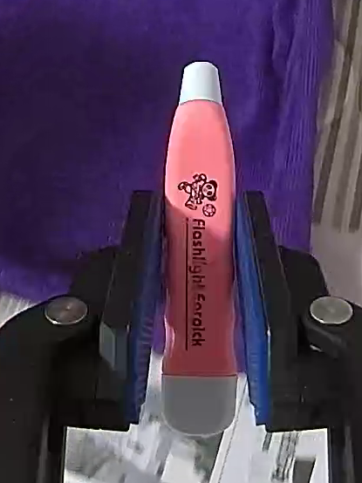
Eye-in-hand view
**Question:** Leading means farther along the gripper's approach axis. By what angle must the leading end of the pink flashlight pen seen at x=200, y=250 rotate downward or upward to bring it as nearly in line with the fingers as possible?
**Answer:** Turn it 47° down

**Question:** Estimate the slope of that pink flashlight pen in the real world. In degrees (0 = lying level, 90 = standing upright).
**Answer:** 5°

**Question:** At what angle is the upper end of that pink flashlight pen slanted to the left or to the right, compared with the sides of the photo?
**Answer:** 0°

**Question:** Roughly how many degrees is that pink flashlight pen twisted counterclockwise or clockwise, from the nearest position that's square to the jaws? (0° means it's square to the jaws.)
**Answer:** 0°

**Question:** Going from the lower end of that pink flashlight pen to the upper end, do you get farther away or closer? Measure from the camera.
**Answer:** Farther away

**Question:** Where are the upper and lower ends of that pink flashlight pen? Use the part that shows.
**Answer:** x=200, y=62 and x=201, y=436

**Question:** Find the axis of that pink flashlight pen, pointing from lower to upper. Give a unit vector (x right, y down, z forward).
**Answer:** x=0.01, y=-0.98, z=0.17

